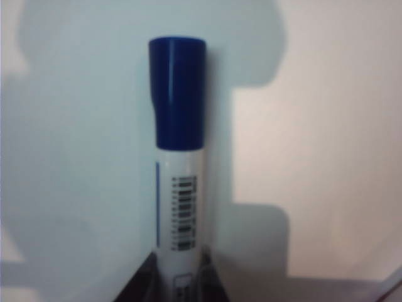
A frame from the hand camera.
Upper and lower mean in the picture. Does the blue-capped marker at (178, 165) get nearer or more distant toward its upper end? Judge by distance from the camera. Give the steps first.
Ends: upper (177, 36); lower (180, 300)
Axis, lower to upper (right, down, forward): [0.00, -0.98, -0.20]
Result: Nearer
